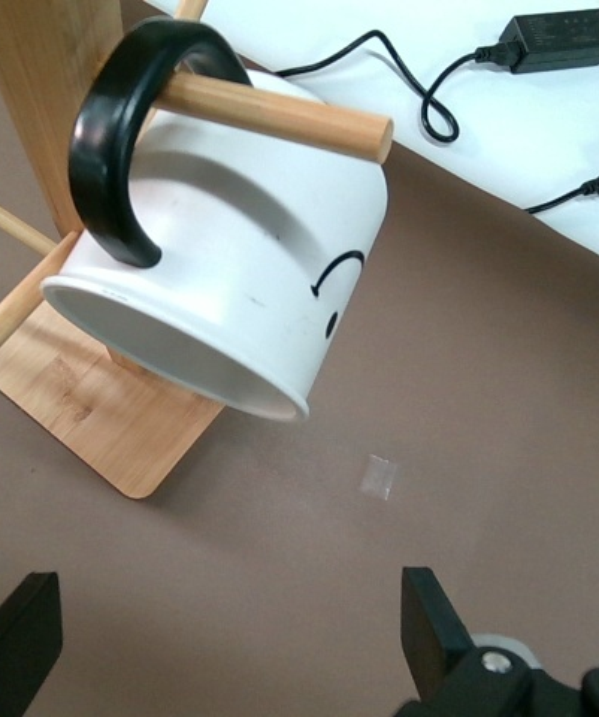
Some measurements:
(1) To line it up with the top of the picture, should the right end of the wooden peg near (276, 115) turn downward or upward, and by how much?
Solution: turn it 14° up
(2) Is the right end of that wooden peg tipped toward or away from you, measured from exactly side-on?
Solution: toward
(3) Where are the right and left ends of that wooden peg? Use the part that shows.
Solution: (391, 143) and (158, 87)
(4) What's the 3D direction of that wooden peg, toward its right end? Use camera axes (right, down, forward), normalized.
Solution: [0.88, 0.36, -0.31]
